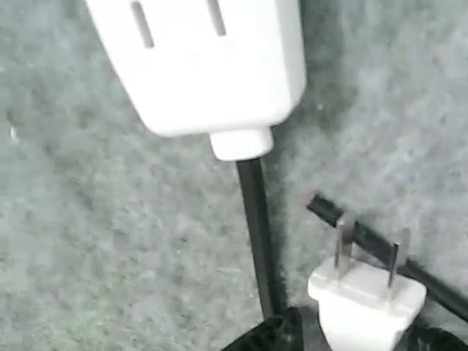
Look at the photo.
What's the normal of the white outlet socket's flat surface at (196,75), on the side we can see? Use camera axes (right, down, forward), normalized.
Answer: [-0.26, 0.43, -0.87]
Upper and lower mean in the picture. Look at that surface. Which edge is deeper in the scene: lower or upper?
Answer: lower
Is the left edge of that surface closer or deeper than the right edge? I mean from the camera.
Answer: deeper
